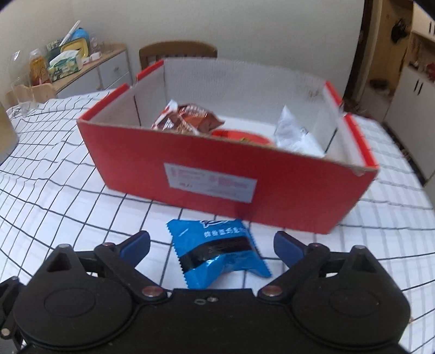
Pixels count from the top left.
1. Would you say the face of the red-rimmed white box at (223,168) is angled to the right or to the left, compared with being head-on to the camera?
Left.
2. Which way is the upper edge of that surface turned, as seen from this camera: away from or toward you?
Toward.
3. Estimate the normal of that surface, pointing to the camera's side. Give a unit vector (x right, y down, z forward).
(-0.23, 0.75, -0.62)
